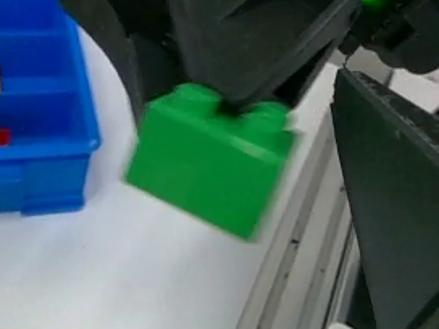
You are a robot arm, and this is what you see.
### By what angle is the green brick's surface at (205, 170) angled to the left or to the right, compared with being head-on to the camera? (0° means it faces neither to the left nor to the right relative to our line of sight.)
Left by 17°

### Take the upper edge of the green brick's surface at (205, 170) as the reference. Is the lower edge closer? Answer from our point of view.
Nope

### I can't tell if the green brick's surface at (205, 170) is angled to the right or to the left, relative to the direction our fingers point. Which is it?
Left

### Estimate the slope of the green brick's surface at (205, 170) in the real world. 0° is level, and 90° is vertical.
71°

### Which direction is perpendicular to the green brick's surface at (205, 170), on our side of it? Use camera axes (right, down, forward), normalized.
[-0.26, 0.37, -0.89]

